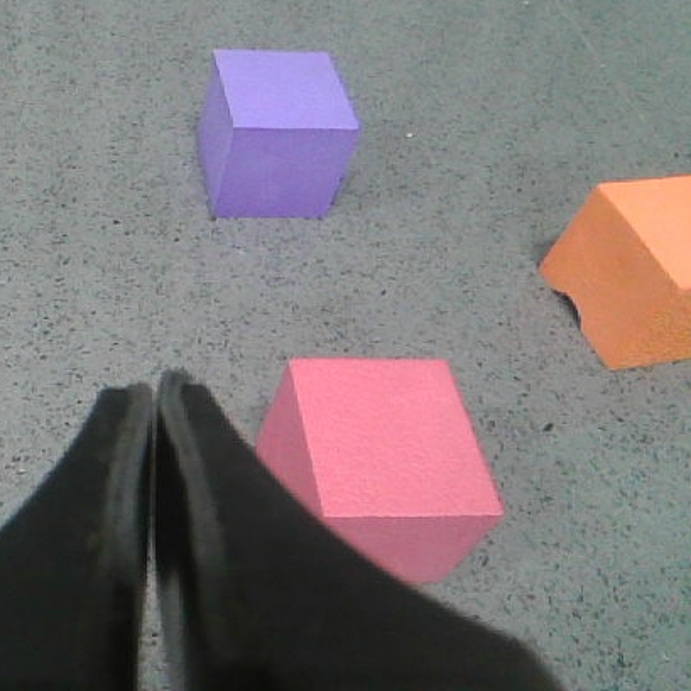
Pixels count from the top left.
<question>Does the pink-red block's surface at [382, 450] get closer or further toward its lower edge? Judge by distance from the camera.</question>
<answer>closer</answer>
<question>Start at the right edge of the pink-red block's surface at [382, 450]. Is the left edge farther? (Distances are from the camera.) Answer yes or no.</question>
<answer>no</answer>
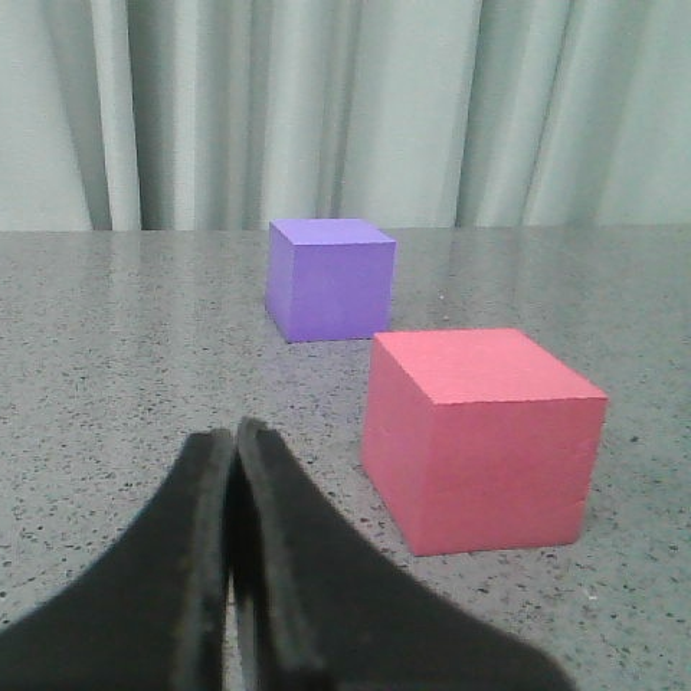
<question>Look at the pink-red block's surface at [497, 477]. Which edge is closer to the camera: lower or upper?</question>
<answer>upper</answer>
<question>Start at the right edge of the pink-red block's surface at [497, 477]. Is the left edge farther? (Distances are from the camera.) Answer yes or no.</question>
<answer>no</answer>
